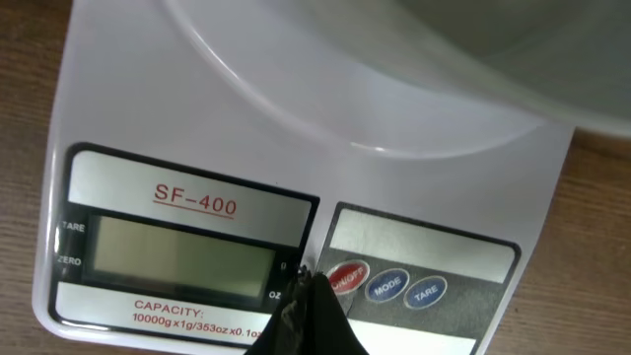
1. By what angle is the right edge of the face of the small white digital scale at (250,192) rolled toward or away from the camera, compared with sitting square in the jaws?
8° away from the camera
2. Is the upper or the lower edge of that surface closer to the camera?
The upper edge
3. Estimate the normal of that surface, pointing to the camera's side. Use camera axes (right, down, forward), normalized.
[0.13, 0.25, -0.96]
